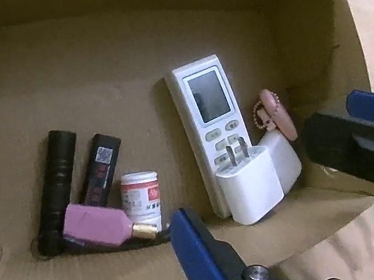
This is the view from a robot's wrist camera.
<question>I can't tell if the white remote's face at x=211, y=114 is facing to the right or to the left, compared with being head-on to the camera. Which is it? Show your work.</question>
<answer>Normal (right, down, forward): [0.41, -0.05, -0.91]
Result: right</answer>
